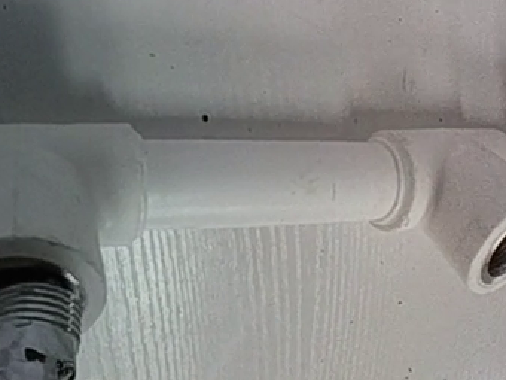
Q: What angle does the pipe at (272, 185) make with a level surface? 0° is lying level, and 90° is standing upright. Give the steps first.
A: Ends: right (398, 179); left (146, 189)
Axis, left to right (right, down, forward): x=0.87, y=-0.03, z=0.49
Up: x=0.41, y=0.22, z=-0.88
Result: 5°
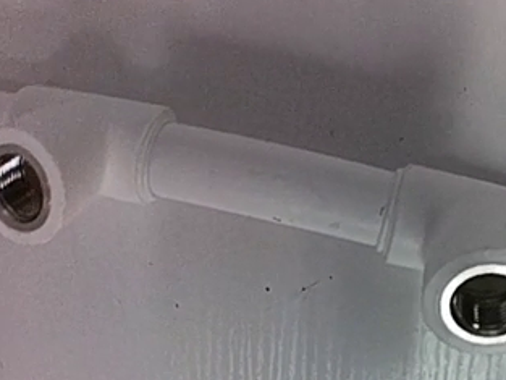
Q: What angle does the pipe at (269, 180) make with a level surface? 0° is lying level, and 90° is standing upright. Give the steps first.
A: Ends: left (151, 154); right (386, 208)
Axis, right to left (right, down, forward): x=-0.94, y=-0.23, z=0.24
Up: x=-0.24, y=0.01, z=-0.97
Result: 1°
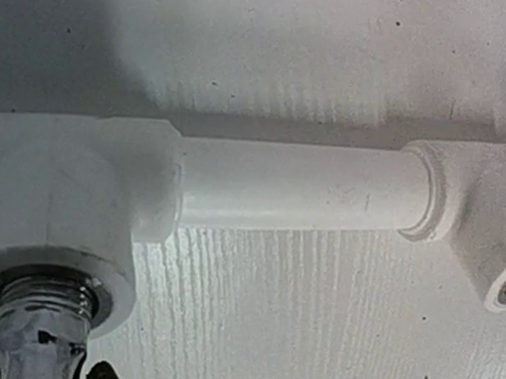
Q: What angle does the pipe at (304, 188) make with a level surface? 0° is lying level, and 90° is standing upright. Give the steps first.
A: Ends: right (429, 195); left (180, 180)
Axis, left to right (right, down, forward): x=0.91, y=0.06, z=0.42
Up: x=0.35, y=0.31, z=-0.89
Result: 2°
